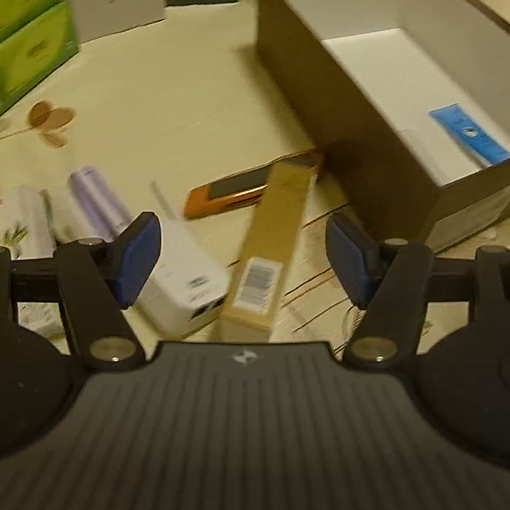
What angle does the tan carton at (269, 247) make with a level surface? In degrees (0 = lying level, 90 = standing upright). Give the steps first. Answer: Ends: upper (298, 148); lower (238, 346)
Axis, lower to upper (right, down, forward): [0.26, -0.83, 0.49]
Up: [0.04, -0.48, -0.88]
Result: 1°.
